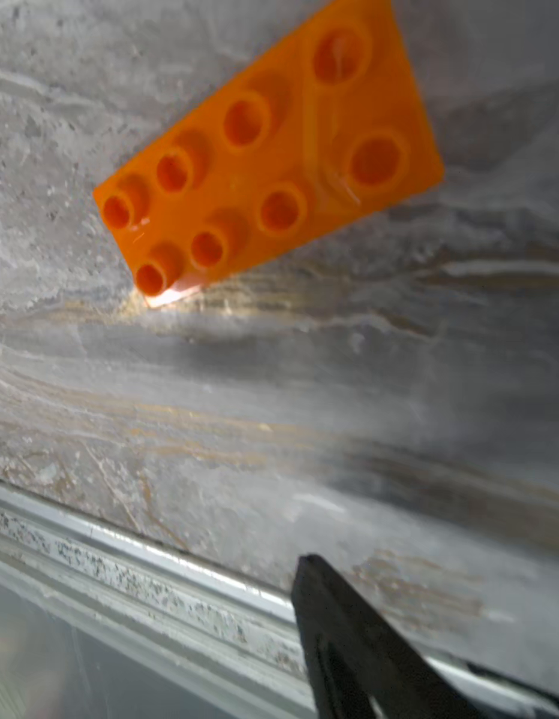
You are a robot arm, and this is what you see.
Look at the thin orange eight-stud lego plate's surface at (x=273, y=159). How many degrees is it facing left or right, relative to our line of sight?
12 degrees left
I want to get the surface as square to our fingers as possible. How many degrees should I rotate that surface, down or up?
turn it 2 degrees up
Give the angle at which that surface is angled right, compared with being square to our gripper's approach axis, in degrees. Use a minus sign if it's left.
-28
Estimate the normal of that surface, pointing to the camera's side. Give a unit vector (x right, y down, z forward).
x=-0.21, y=0.43, z=-0.88
